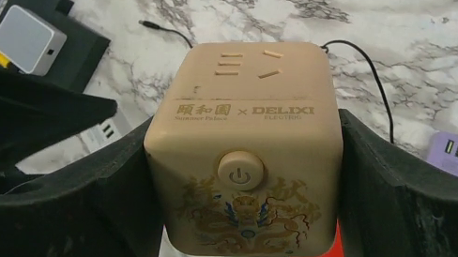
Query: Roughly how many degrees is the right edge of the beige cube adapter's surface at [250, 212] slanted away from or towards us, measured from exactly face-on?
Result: 4° towards us.
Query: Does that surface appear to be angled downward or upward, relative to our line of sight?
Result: Downward.
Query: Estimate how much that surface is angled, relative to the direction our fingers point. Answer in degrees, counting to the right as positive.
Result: 0
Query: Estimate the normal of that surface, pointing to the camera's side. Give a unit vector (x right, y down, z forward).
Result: (-0.10, 0.58, -0.81)
